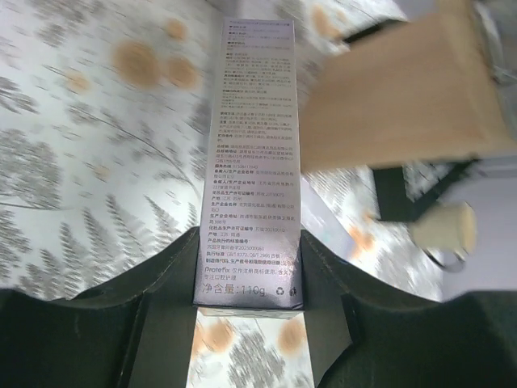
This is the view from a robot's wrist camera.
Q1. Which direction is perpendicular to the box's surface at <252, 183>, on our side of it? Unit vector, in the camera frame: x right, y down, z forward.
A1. (0.06, -0.39, -0.92)

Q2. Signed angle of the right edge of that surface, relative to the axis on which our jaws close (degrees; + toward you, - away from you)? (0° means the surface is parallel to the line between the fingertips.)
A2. -2

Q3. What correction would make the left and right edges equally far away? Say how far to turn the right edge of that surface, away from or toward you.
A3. Turn it toward me by 3°

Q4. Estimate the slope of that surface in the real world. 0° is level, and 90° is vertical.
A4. 43°

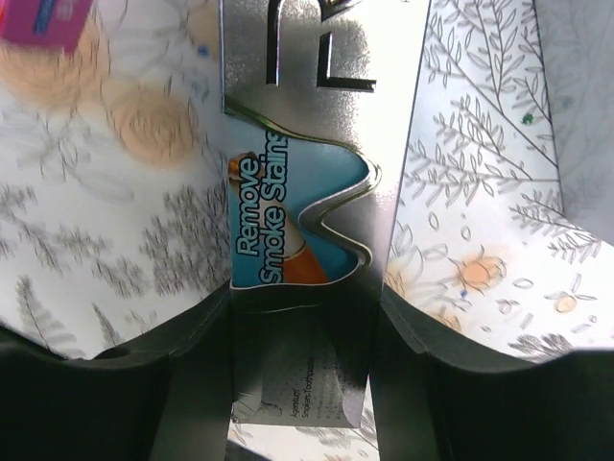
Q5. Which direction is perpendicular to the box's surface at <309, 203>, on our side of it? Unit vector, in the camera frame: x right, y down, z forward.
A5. (0.00, 0.34, -0.94)

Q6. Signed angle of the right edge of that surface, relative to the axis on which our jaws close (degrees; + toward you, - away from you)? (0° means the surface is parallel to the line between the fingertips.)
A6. 0

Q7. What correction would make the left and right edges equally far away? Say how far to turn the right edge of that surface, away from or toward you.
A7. 0°

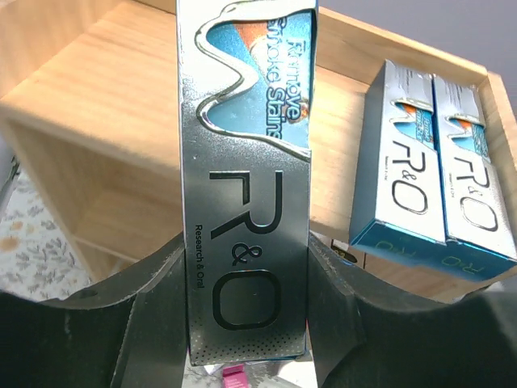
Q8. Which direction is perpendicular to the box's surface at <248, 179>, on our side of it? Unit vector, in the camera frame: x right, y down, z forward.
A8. (0.11, 0.11, -0.99)

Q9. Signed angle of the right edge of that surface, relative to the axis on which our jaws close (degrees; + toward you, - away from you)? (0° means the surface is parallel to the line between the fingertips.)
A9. -6

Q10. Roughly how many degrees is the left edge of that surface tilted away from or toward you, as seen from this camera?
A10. Toward by 5°

